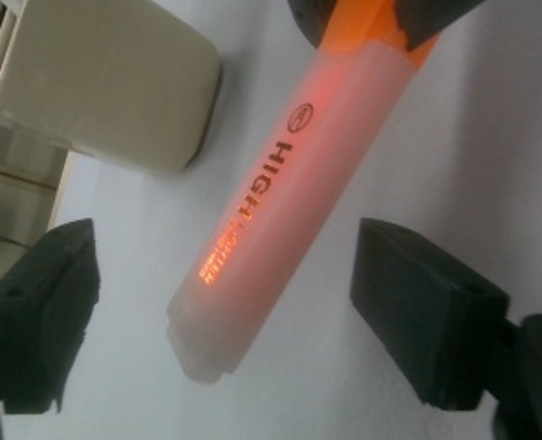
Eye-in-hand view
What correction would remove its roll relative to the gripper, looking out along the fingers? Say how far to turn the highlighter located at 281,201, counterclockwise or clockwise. turn it counterclockwise by 29 degrees
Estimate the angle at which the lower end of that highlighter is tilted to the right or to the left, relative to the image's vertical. to the left by 30 degrees
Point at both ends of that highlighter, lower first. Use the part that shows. 184,373 and 394,1
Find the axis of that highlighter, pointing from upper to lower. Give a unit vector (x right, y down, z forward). x=-0.49, y=0.87, z=-0.03
